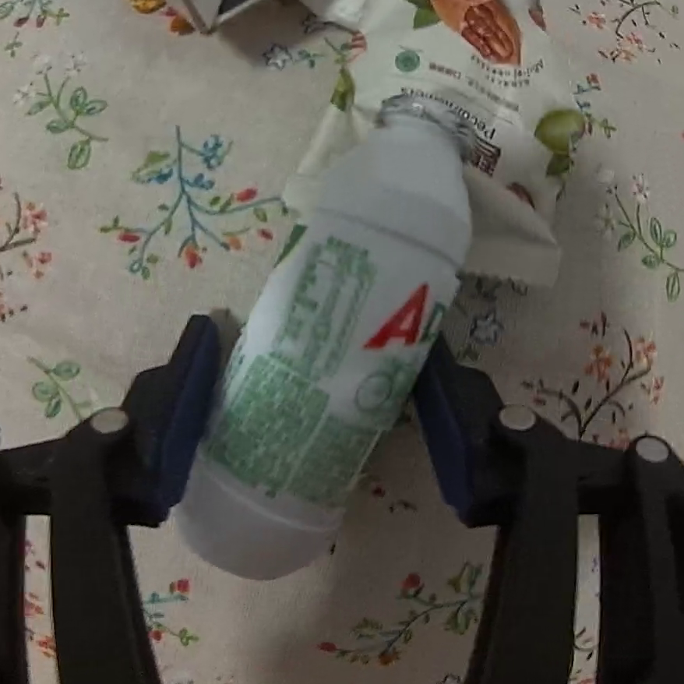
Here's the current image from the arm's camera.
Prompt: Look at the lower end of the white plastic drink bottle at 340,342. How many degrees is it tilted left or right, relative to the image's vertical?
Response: 24 deg left

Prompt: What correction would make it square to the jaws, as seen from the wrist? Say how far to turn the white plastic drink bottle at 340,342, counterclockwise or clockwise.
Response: Turn it 26 deg counterclockwise

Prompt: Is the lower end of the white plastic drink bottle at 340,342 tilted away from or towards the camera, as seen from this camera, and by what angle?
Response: 3 deg away

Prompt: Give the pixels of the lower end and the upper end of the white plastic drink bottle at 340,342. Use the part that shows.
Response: 226,570 and 439,103

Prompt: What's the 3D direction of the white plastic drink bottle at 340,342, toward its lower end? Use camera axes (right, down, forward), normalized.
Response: x=-0.41, y=0.91, z=0.04

